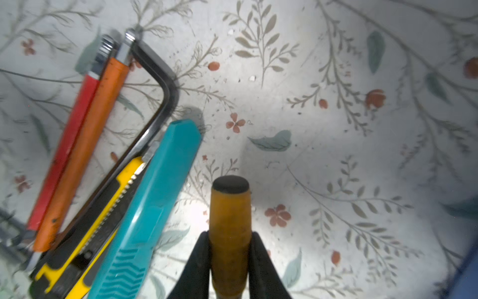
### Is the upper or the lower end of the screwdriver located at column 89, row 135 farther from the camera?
lower

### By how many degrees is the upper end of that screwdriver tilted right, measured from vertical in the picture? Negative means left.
23

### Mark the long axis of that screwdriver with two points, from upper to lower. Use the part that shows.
column 134, row 30 and column 31, row 269

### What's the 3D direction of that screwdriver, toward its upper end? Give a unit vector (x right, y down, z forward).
(0.53, -0.83, -0.15)

